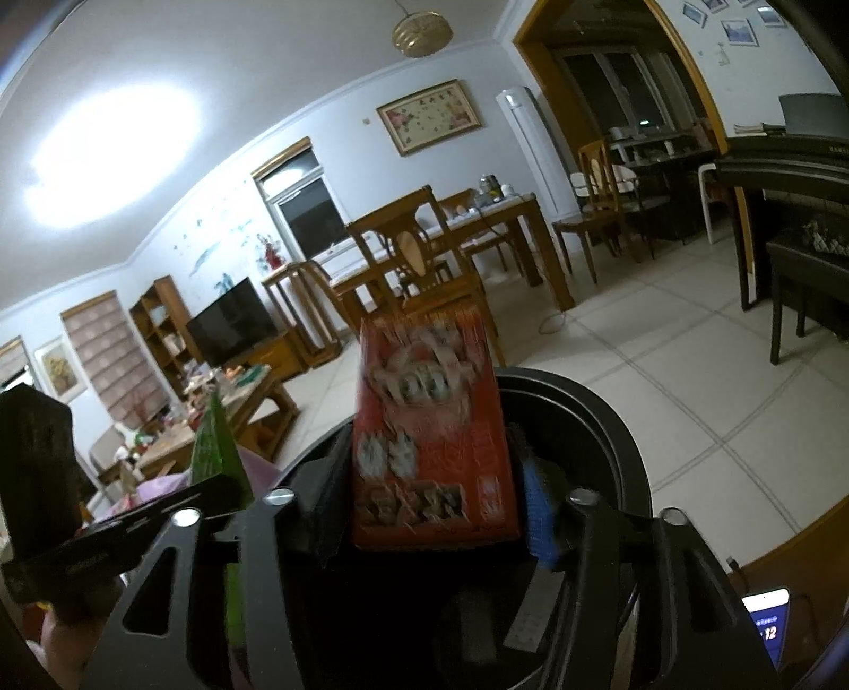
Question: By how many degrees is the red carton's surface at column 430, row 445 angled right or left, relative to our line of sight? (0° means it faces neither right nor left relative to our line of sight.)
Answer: Left by 3°

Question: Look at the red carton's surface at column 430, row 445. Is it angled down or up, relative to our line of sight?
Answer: Up

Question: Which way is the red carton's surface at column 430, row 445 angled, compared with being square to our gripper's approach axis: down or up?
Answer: Up

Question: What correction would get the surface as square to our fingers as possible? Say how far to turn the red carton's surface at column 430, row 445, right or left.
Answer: Turn it right by 4°

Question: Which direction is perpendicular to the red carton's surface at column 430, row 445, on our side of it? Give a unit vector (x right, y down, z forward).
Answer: (-0.06, -0.52, -0.85)

